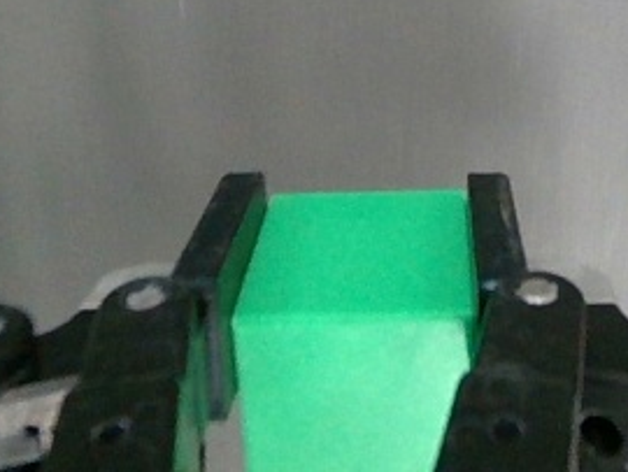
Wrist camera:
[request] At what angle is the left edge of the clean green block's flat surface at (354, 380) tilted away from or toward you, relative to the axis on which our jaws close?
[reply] 0 deg
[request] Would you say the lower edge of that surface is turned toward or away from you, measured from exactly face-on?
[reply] Away from me
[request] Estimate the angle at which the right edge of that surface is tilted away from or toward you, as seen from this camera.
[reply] 5 deg toward me
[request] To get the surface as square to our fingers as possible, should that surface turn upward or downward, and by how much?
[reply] Turn it 4 deg upward
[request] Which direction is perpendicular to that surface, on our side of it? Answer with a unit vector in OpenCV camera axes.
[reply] (-0.12, 0.46, -0.88)
